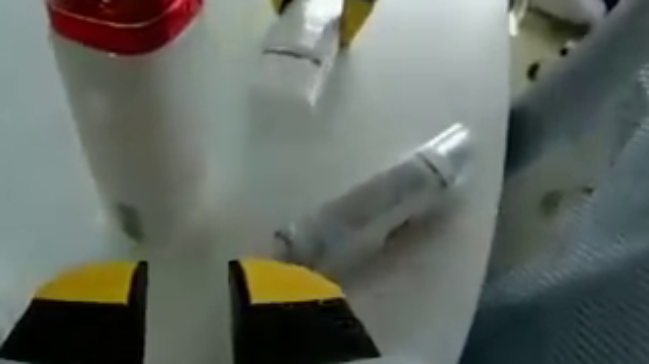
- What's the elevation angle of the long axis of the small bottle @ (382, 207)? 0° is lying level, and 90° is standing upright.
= 2°
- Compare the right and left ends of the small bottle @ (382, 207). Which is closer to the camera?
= the left end
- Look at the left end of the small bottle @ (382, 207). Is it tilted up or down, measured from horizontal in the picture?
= down
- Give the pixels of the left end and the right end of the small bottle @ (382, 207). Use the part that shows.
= (285, 268) and (473, 138)
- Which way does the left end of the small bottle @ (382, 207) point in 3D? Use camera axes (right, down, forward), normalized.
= [-0.78, 0.42, -0.47]
